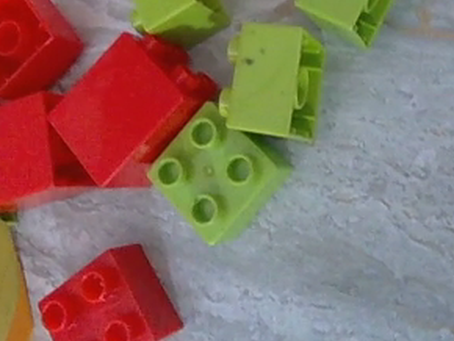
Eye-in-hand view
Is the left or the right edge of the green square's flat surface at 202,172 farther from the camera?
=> left
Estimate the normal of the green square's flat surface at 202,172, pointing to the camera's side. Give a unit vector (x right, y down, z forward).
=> [-0.33, 0.03, -0.94]
